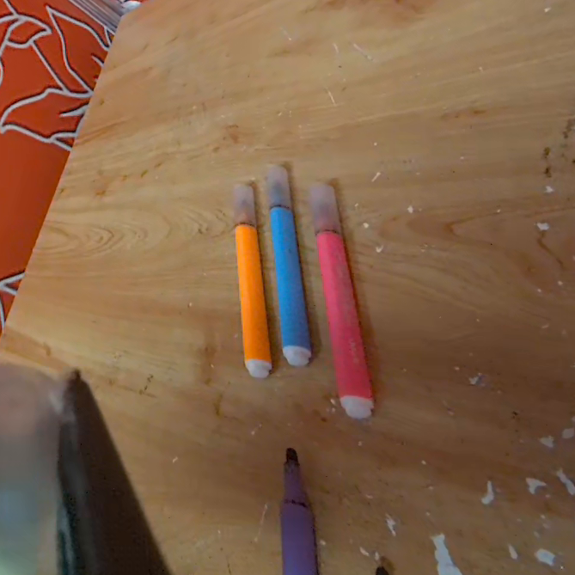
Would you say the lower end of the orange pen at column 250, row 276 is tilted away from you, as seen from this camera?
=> no
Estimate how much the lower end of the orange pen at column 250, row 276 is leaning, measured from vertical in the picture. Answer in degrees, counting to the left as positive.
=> -5
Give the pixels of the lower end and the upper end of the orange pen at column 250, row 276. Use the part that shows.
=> column 259, row 378 and column 241, row 184
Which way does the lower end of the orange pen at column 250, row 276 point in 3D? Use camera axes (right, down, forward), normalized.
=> x=0.07, y=0.84, z=-0.54
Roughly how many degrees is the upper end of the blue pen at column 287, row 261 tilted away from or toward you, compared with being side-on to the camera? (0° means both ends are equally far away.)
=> away by 33 deg
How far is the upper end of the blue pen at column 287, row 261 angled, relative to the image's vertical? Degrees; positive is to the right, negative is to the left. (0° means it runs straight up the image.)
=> -6
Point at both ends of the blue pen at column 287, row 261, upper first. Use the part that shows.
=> column 276, row 166 and column 298, row 365
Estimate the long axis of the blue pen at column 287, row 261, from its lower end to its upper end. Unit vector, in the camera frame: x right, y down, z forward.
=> x=-0.04, y=-0.86, z=0.51
